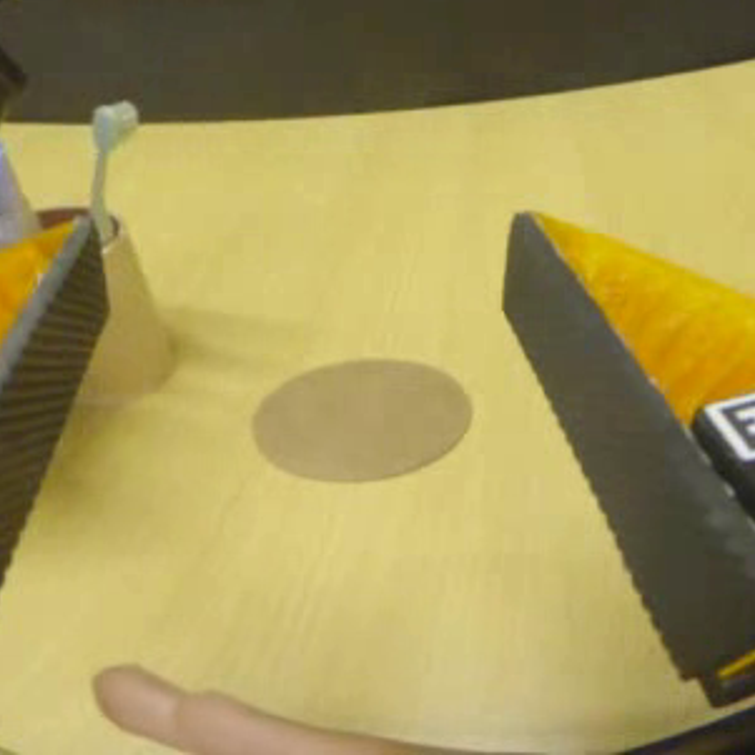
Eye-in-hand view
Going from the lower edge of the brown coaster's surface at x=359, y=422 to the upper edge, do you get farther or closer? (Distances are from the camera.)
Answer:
farther
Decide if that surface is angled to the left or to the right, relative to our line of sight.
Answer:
left
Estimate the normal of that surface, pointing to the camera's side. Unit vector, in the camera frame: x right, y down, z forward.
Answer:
[-0.15, -0.70, -0.70]
